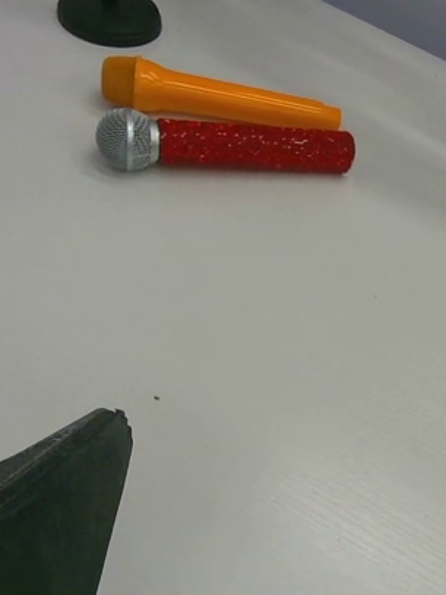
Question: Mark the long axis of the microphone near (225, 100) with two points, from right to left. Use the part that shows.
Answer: (340, 120) and (101, 79)

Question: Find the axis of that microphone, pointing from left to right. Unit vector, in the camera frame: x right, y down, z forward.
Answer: (0.98, 0.06, 0.17)

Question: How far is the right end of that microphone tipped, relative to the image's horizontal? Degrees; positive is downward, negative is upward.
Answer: 10

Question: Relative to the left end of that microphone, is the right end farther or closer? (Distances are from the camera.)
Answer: Farther

